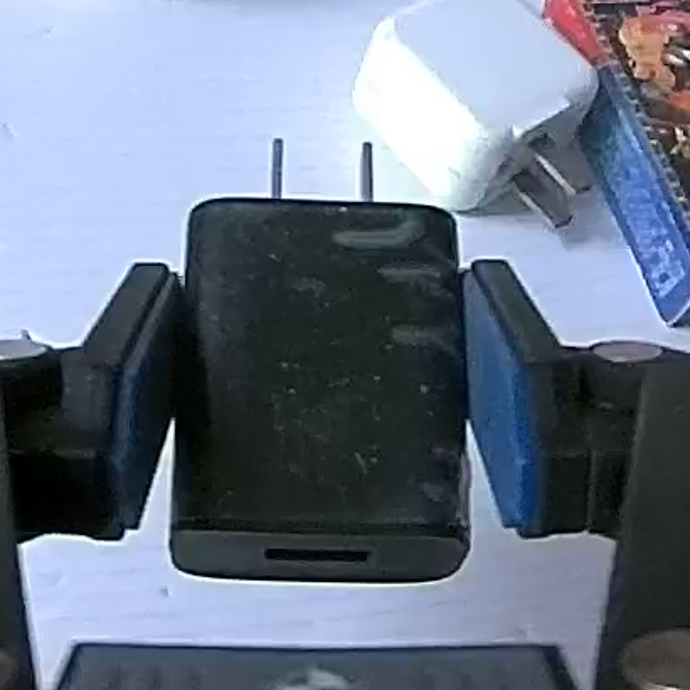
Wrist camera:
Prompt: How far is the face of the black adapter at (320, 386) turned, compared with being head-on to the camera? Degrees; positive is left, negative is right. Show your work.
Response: Normal (right, down, forward): x=0.03, y=-0.40, z=-0.91
Result: -1

